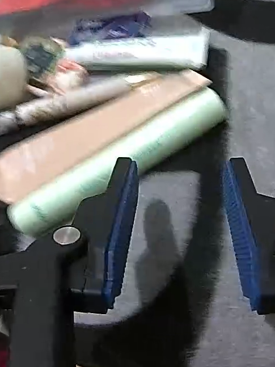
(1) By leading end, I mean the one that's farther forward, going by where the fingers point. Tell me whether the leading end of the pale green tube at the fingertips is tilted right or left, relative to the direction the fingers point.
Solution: Right.
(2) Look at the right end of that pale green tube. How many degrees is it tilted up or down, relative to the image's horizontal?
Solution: 32 degrees up.
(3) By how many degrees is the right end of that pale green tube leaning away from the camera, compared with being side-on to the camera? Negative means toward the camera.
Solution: -8
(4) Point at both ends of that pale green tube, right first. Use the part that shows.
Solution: (x=219, y=97) and (x=13, y=225)
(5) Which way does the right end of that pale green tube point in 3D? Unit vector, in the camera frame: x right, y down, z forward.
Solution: x=0.84, y=-0.53, z=-0.11
